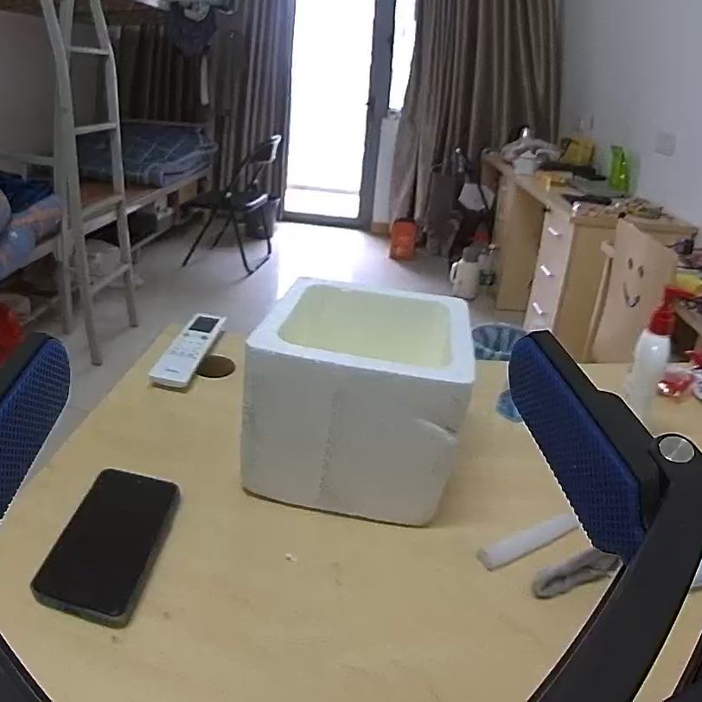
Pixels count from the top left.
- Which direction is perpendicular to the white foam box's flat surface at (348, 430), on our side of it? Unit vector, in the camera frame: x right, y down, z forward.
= (-0.15, 0.46, -0.87)
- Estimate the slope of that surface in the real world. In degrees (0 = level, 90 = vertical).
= 90 degrees.
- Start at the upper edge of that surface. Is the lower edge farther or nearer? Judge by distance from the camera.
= Farther.
